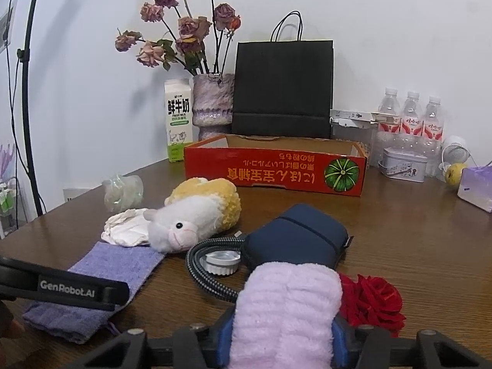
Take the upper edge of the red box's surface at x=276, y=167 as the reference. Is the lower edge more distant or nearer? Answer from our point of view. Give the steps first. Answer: Normal (right, down, forward): x=-0.27, y=0.30, z=-0.92
Result: More distant
